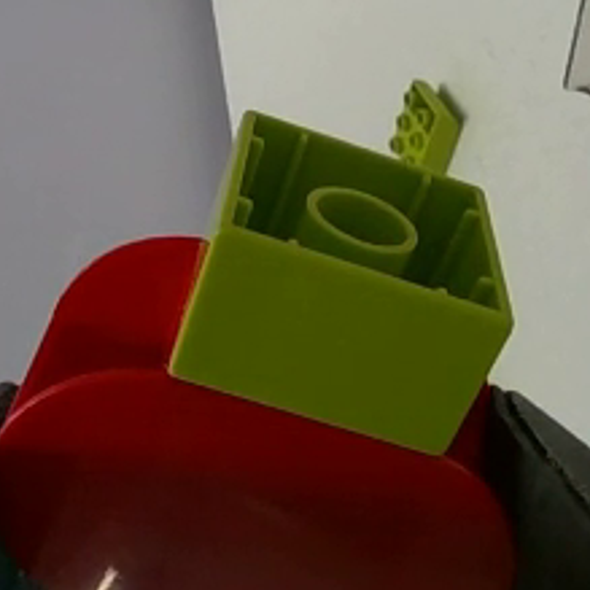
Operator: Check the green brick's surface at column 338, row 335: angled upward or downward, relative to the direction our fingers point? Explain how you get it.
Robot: Normal (right, down, forward): [-0.06, 0.52, -0.85]
Fingers: [0.01, -0.78, 0.63]
Result: up
